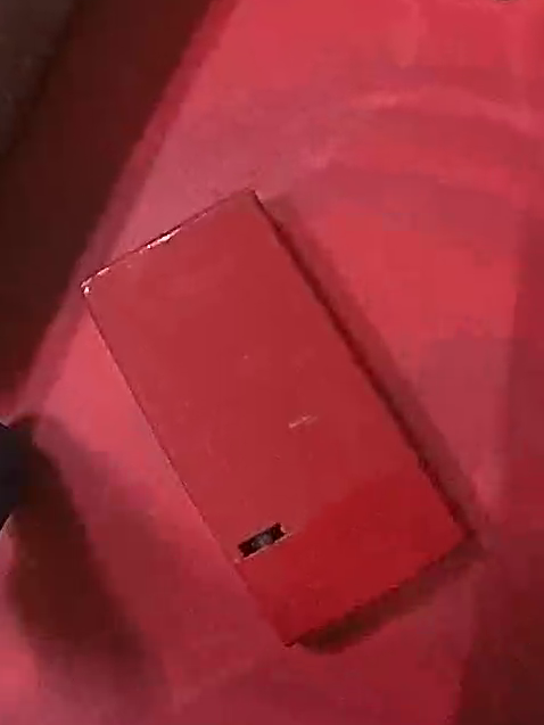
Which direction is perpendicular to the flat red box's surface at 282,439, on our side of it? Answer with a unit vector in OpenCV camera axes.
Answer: x=-0.08, y=-0.12, z=-0.99
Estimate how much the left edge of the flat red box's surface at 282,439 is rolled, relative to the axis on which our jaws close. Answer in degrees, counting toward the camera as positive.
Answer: -2
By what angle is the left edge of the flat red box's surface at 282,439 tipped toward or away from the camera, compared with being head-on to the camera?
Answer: away by 4 deg
